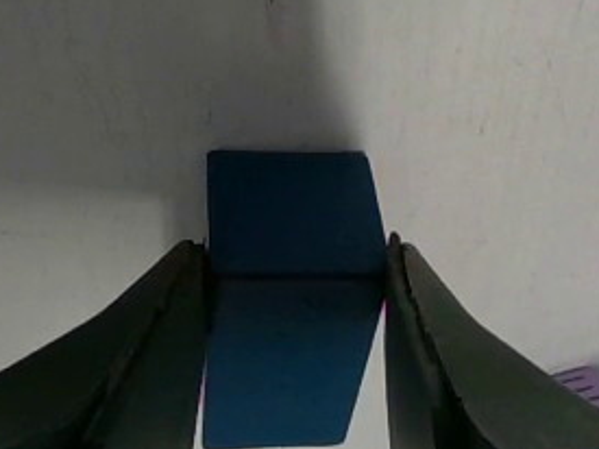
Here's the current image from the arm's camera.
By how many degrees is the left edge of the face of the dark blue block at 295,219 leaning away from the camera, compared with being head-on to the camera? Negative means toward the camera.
-8

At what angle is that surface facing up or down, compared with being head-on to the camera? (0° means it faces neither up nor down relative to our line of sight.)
up by 38°

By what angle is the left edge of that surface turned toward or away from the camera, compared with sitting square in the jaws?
toward the camera by 8°

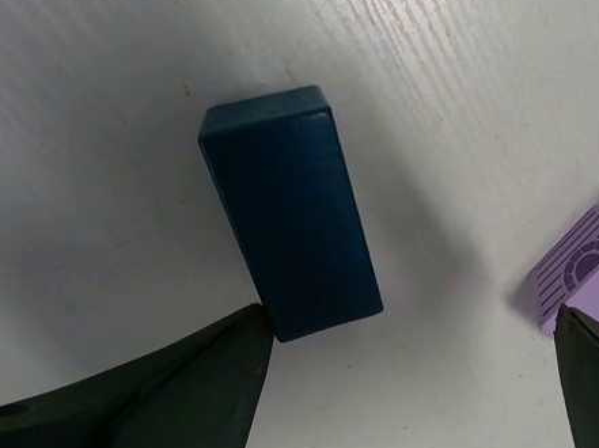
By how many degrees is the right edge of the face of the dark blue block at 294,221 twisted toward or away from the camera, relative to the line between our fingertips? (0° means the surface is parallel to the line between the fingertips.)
away from the camera by 16°

